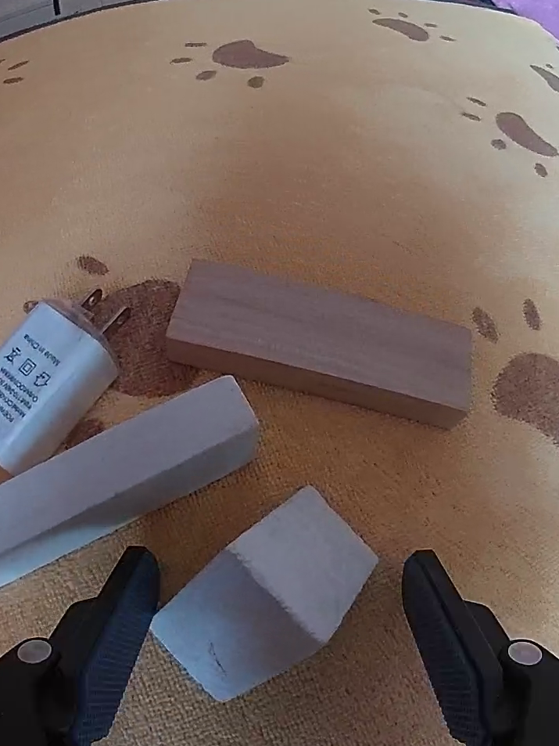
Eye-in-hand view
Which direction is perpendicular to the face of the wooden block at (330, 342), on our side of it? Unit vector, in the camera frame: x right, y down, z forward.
(0.10, -0.41, -0.91)

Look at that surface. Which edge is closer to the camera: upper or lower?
the lower edge

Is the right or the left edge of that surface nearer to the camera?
the left edge

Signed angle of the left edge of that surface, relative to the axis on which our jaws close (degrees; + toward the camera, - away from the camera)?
5

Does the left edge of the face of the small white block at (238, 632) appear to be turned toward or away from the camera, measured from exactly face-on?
away from the camera

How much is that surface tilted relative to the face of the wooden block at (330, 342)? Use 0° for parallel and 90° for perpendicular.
35°

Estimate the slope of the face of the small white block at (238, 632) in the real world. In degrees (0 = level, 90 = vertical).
36°

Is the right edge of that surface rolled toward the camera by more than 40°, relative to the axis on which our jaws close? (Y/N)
N

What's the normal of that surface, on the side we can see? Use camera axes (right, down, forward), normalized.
(-0.35, -0.01, -0.94)

